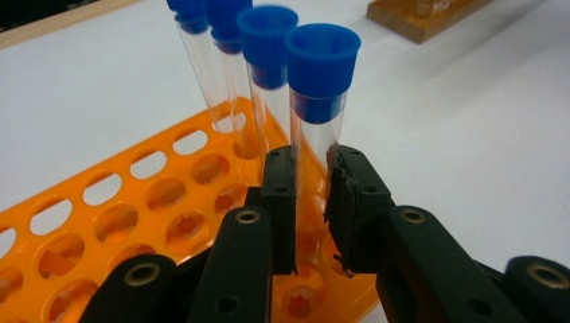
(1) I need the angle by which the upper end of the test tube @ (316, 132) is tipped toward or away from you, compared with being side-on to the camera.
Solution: 51° toward me
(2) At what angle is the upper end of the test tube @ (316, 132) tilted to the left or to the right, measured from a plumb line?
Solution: 2° to the right
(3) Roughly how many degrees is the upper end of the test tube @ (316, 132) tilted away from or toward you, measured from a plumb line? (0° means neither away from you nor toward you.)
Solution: 4° away from me
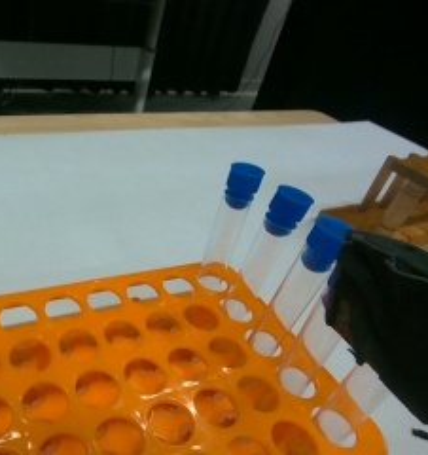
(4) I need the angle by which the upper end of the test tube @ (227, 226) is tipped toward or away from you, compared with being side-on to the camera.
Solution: 29° toward me
